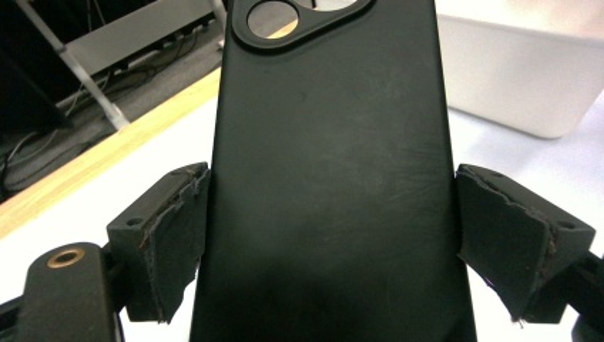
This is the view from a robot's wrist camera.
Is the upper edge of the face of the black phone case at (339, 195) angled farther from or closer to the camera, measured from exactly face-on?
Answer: Farther.
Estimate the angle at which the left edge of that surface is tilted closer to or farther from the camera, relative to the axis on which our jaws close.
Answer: Farther by 2°.
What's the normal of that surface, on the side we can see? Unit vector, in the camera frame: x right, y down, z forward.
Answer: (-0.03, -0.27, -0.96)
